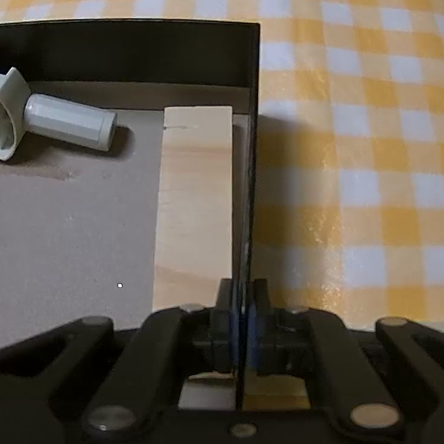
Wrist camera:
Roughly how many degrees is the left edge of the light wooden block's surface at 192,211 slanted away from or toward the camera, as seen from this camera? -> 8° away
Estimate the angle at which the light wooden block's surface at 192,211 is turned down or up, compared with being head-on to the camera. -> 19° up
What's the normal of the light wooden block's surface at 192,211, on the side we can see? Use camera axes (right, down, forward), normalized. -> [-0.06, -0.30, -0.95]
